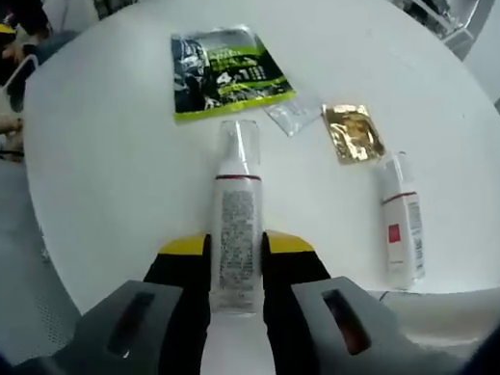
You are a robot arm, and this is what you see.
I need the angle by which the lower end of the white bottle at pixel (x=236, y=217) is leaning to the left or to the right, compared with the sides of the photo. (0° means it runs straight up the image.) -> 1 deg left
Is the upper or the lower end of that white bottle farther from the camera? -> upper
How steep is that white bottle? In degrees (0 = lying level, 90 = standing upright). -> 4 deg
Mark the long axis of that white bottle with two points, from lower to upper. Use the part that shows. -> (x=234, y=312) and (x=237, y=120)
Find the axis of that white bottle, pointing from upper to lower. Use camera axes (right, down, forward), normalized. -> x=0.02, y=0.94, z=-0.35
